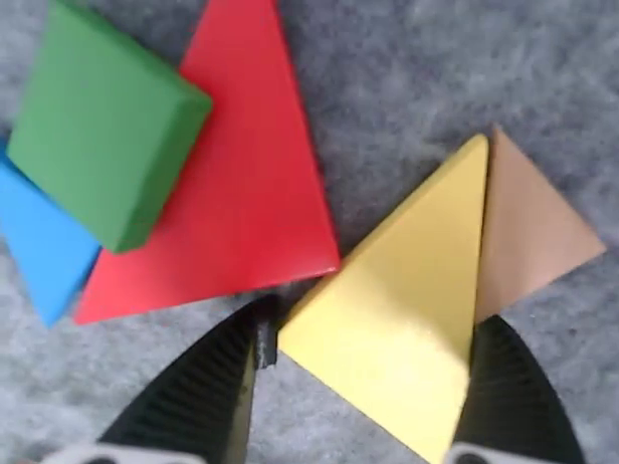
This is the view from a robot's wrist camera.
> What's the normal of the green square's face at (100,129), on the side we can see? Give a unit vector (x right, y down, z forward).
x=-0.32, y=0.26, z=-0.91
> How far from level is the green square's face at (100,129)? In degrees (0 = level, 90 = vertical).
15°
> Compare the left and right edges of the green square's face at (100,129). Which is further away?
left
